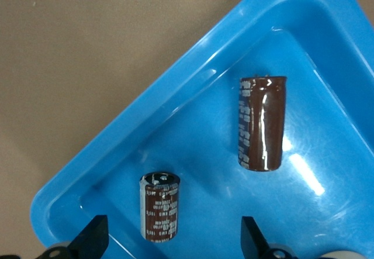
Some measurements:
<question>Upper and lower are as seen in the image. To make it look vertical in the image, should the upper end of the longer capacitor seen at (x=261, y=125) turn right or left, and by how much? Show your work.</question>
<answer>Ends: upper (x=264, y=76); lower (x=259, y=171)
Result: turn it 3 degrees left</answer>
